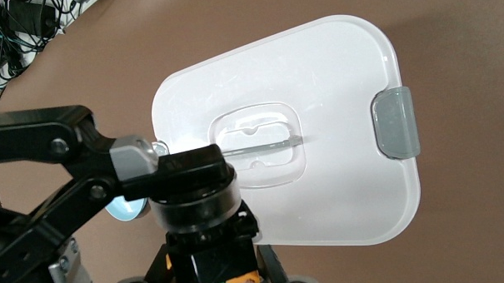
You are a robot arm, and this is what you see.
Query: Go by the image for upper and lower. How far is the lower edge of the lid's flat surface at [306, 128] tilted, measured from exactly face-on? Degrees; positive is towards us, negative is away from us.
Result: -7
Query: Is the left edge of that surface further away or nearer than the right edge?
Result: further away
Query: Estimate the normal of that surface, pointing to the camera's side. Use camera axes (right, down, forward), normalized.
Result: [-0.51, 0.14, -0.85]
